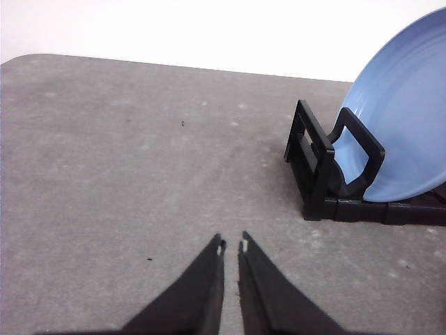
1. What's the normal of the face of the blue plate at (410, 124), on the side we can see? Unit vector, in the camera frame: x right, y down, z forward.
(-0.90, -0.35, -0.25)
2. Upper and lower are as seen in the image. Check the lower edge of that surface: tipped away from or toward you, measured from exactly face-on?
toward
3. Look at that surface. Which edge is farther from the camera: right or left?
the left edge
